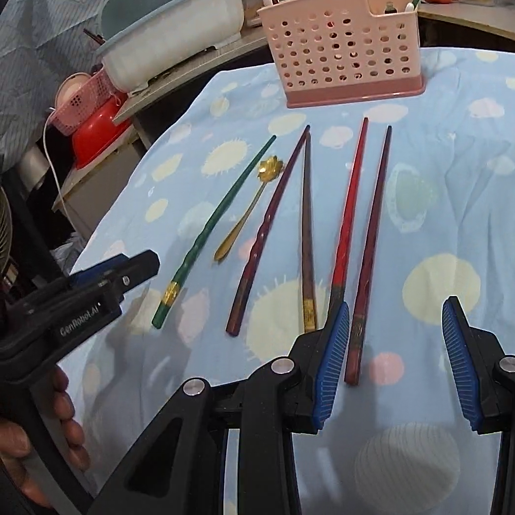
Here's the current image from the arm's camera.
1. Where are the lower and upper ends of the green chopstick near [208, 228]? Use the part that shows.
[155, 327] and [275, 135]
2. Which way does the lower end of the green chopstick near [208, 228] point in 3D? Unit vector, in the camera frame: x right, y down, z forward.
x=-0.41, y=0.80, z=-0.45
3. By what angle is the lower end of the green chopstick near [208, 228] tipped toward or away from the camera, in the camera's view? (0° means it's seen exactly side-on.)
30 degrees toward the camera
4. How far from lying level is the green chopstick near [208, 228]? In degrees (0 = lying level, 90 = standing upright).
3 degrees
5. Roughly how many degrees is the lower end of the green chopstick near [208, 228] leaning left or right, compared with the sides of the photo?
32 degrees left
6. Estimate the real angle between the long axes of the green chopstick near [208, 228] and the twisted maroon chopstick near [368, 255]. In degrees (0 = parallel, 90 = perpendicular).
5 degrees
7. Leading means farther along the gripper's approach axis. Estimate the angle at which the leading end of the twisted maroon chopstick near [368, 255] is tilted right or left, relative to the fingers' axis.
5 degrees right
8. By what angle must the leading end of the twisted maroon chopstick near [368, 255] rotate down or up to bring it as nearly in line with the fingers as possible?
turn it 36 degrees down
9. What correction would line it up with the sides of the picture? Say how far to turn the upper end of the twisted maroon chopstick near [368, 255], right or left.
turn it 9 degrees left
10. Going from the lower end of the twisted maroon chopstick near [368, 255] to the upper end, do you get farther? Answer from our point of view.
yep
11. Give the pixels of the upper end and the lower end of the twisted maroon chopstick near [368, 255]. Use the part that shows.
[389, 126] and [350, 385]
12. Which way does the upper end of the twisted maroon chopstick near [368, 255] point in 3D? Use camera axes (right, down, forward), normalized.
x=0.33, y=-0.81, z=0.48
